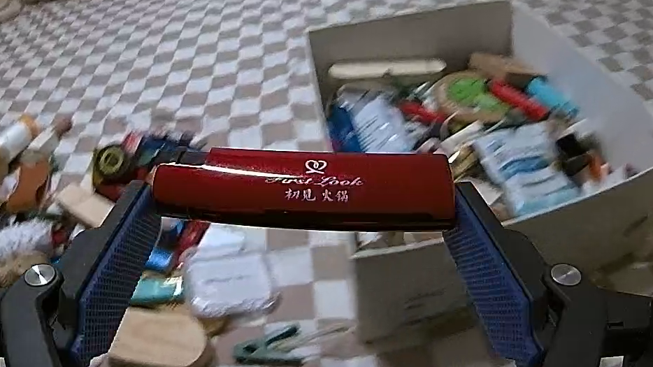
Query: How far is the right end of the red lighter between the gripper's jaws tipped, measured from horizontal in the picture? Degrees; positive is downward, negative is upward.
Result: 2
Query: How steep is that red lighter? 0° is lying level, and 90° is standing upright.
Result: 9 degrees
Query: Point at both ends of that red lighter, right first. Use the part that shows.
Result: (454,193) and (152,181)
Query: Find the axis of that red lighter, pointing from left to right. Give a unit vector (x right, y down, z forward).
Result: (1.00, 0.03, 0.02)
